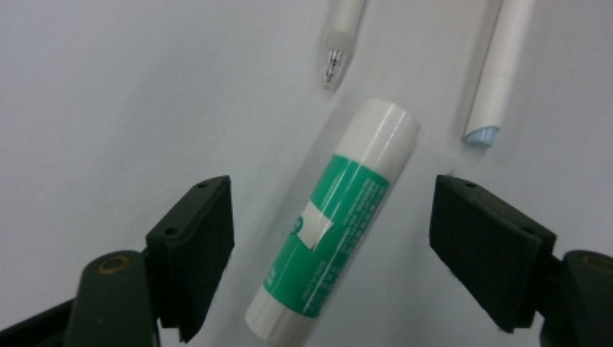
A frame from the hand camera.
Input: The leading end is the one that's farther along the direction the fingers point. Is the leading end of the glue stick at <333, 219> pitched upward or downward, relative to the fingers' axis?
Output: up
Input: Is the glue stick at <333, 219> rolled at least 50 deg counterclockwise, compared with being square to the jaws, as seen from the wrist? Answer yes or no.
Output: no
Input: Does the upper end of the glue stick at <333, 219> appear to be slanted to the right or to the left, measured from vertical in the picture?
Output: right
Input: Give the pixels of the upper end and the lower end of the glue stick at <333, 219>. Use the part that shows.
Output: <394, 104> and <267, 342>
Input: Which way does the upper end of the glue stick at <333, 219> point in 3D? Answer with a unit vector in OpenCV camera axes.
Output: x=0.47, y=-0.88, z=0.05
